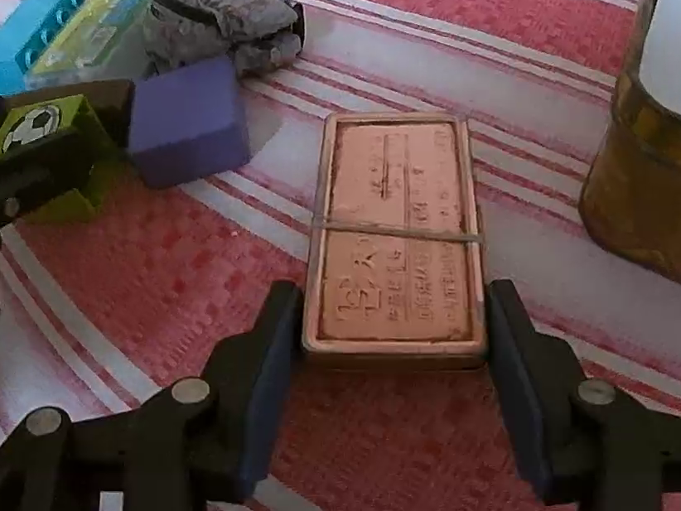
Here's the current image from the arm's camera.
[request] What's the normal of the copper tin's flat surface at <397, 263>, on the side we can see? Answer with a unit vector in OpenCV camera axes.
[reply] x=-0.09, y=-0.49, z=-0.87
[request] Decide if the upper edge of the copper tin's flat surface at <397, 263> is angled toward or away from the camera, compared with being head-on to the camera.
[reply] Away from the camera.
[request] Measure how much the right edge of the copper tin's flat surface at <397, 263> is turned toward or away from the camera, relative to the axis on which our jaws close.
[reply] Toward the camera by 1°.
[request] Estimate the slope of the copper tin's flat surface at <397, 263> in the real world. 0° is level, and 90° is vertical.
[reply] 3°.
